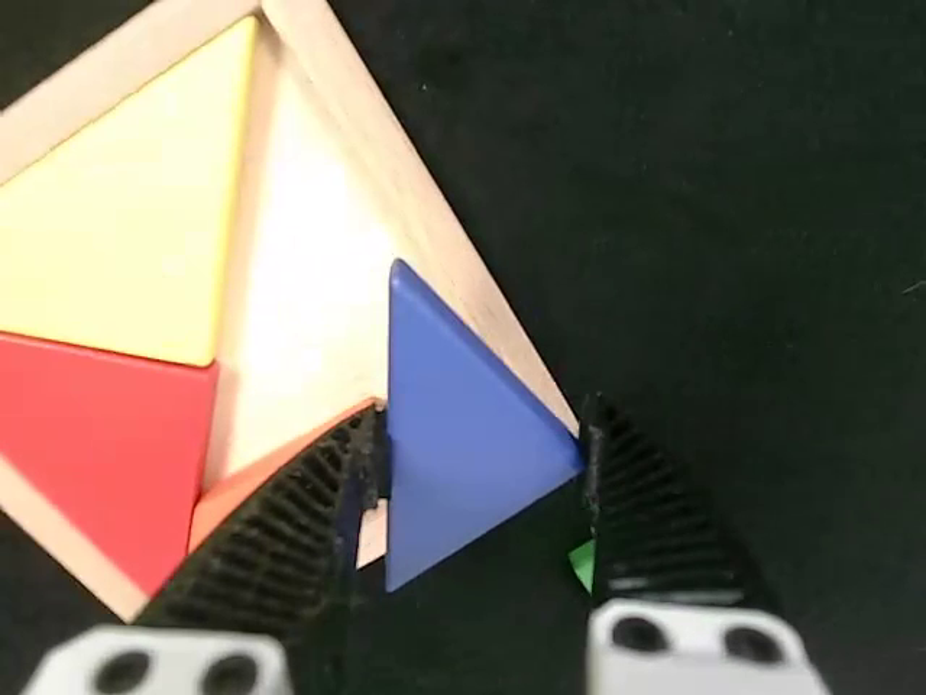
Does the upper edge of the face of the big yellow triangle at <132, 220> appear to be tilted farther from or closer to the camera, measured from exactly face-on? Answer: closer to the camera
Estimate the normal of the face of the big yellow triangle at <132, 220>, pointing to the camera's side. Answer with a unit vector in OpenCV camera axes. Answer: [0.13, 0.36, -0.92]
